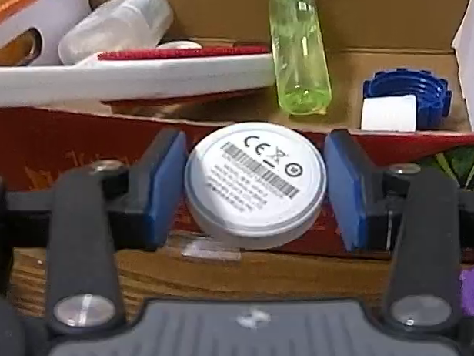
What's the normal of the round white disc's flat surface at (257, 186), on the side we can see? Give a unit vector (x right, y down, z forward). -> x=-0.03, y=-0.59, z=-0.81
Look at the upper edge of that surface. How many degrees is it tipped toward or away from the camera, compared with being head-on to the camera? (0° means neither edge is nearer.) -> 35° away from the camera.
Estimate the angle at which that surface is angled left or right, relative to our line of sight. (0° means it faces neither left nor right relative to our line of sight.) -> 0°.
